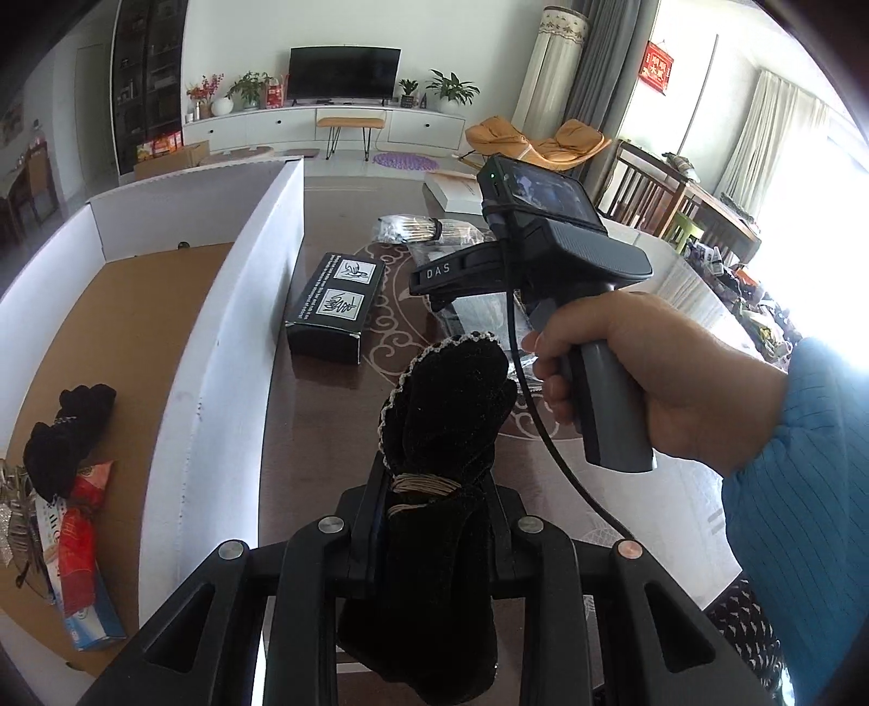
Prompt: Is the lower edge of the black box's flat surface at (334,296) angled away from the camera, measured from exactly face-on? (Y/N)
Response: N

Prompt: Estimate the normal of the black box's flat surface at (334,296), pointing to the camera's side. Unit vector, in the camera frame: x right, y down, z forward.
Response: [0.19, -0.67, -0.72]

